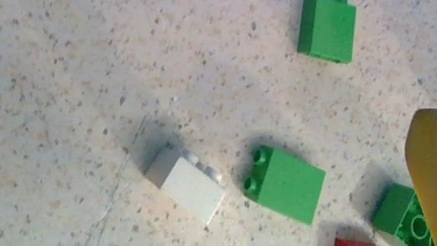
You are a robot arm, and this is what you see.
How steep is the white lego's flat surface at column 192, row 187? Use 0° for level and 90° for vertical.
0°

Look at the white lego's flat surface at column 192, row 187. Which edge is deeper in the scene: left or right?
right

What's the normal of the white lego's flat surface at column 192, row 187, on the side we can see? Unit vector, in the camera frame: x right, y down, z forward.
[0.39, 0.09, -0.92]

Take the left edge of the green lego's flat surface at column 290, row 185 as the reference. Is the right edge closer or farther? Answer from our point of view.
farther

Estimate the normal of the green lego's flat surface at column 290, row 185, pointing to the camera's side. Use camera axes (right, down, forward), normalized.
[0.39, 0.09, -0.92]

